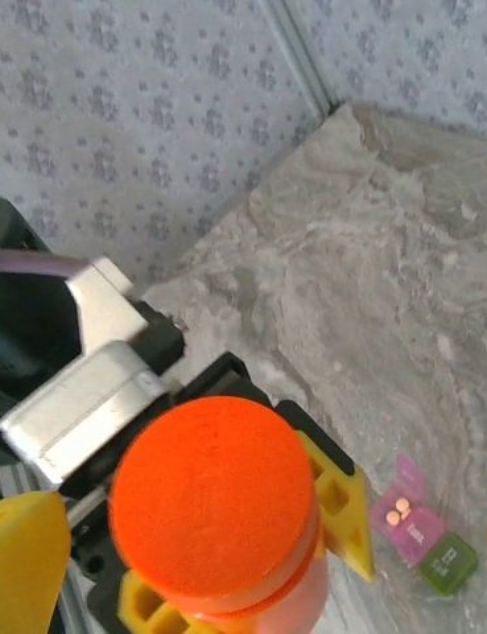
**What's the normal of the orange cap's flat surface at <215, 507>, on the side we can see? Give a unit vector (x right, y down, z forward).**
x=-0.10, y=-0.59, z=-0.80

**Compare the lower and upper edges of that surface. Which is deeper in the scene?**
the upper edge

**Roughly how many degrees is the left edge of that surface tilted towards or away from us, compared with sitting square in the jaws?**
away from us by 2 degrees

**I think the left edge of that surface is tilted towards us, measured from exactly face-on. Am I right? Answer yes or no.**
no

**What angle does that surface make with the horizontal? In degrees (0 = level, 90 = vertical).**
24 degrees

